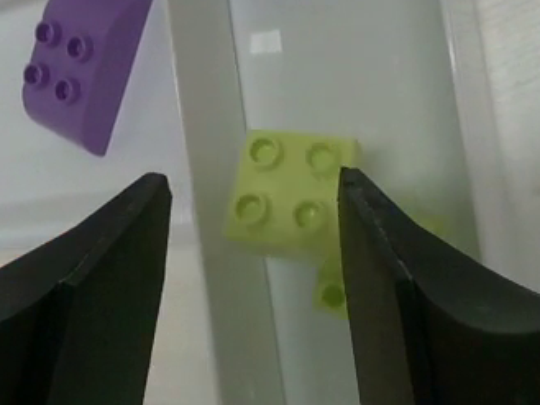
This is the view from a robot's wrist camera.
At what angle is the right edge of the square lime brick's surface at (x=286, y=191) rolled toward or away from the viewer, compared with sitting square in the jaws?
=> 18 degrees toward.
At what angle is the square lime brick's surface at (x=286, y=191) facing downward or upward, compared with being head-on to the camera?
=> 4 degrees up.
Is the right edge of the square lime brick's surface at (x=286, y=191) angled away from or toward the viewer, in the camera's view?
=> Toward.
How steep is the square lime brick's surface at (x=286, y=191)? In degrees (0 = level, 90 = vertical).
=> 12 degrees.
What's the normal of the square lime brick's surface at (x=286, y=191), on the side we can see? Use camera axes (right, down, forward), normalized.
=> x=-0.32, y=-0.05, z=-0.95
